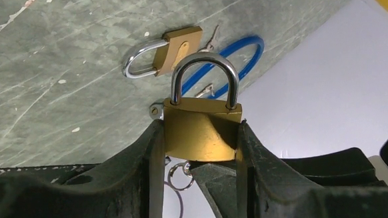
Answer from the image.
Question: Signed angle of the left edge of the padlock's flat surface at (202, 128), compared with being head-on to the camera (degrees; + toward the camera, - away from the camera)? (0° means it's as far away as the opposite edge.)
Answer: -1

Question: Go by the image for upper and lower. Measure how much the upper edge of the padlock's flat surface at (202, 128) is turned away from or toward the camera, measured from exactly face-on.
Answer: 29 degrees toward.

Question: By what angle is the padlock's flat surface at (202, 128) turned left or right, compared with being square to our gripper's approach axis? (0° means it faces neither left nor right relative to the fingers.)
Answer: 2 degrees right.

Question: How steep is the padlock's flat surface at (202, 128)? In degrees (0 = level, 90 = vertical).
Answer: 56 degrees.

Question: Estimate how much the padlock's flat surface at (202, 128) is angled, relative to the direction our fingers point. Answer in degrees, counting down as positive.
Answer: -29

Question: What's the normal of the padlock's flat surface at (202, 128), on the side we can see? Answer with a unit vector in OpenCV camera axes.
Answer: x=-0.05, y=0.42, z=-0.91

